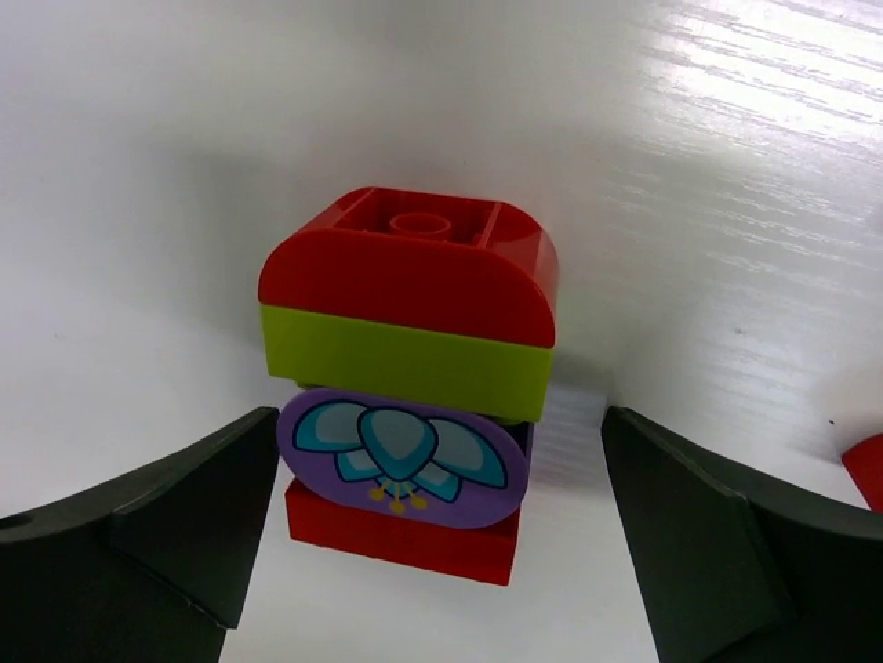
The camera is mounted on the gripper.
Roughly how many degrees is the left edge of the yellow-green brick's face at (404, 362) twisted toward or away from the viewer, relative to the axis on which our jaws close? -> Away by 10 degrees.
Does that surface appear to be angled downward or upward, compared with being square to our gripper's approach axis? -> Up.
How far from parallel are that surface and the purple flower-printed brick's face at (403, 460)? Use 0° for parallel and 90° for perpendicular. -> 1 degree.
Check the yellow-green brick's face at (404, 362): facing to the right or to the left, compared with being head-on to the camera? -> Left.
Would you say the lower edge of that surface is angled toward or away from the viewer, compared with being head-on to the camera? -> Away.
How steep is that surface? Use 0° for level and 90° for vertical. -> 1 degree.
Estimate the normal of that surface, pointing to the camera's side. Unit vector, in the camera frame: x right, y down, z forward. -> x=-0.18, y=0.48, z=-0.86
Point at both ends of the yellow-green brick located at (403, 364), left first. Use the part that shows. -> (255, 337) and (546, 390)
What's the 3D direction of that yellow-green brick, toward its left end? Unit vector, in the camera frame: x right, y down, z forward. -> x=-0.98, y=-0.17, z=0.12
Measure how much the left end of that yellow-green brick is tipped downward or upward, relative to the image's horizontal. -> Up by 10 degrees.
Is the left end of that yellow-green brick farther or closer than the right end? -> Farther.
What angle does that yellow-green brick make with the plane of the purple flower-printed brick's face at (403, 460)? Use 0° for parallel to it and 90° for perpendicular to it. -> 0 degrees.
